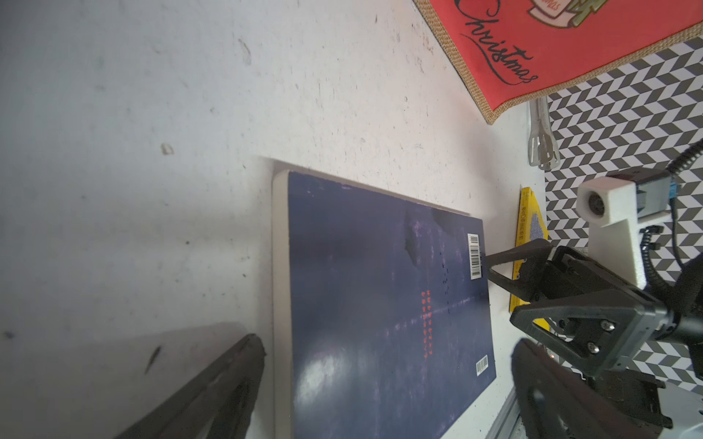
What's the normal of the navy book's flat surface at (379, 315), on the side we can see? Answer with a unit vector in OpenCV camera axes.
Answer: (0.68, -0.12, -0.72)
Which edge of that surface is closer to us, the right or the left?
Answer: Left
